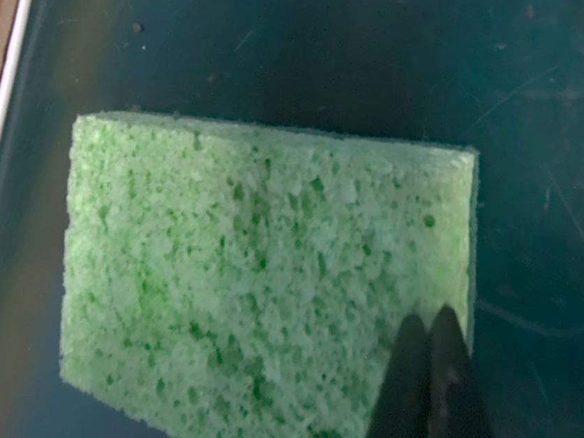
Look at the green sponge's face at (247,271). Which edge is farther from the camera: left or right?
the left edge
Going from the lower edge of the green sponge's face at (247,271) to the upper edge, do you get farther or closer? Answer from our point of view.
closer
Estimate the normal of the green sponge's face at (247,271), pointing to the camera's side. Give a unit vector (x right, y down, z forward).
(-0.58, 0.22, -0.79)
